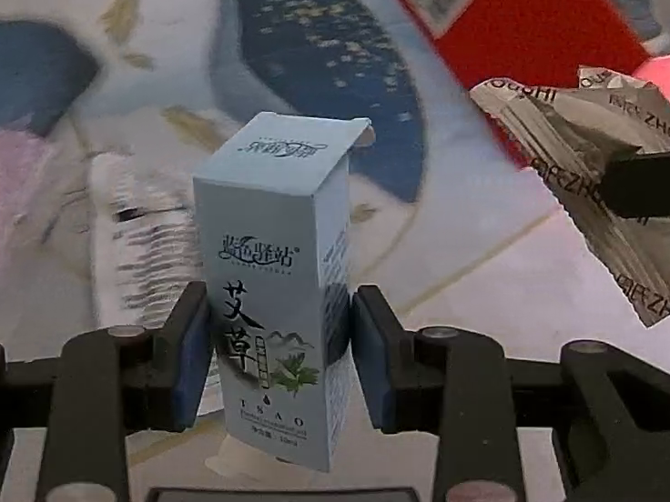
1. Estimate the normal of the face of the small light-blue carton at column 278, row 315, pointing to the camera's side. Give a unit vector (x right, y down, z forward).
(-0.28, 0.51, -0.81)
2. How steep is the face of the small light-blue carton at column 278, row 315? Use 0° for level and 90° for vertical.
75 degrees
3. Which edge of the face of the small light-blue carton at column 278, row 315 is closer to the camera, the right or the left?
the right edge
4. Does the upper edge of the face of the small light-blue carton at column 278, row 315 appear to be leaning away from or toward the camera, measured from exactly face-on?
toward the camera
